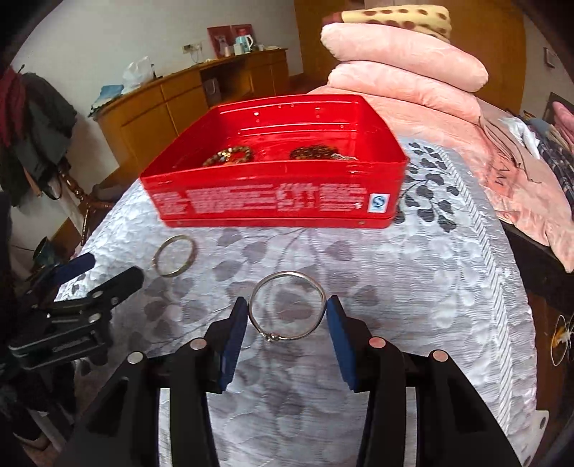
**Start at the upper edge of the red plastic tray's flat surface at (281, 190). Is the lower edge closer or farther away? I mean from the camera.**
Farther away.

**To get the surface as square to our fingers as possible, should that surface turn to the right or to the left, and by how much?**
Turn it 8 degrees right.

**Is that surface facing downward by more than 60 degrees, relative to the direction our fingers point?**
No.

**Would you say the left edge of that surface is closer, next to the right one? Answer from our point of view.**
No.

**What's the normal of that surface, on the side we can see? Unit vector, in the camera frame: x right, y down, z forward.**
x=-0.11, y=0.74, z=-0.66

